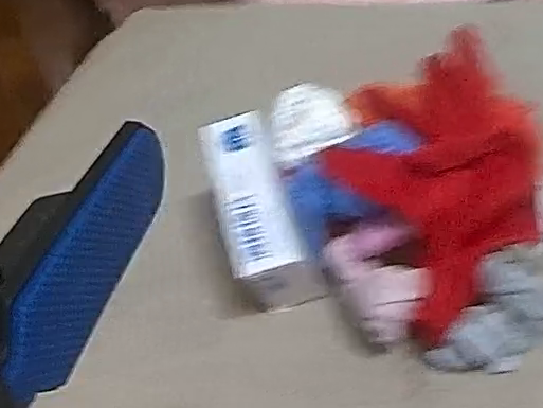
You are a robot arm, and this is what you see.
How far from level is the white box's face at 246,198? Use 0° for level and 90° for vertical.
18°.
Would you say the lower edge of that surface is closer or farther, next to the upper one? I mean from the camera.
Closer.
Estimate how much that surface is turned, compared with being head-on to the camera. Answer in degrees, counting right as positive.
-20
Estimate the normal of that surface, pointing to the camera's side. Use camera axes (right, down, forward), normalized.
[-0.28, -0.45, -0.85]
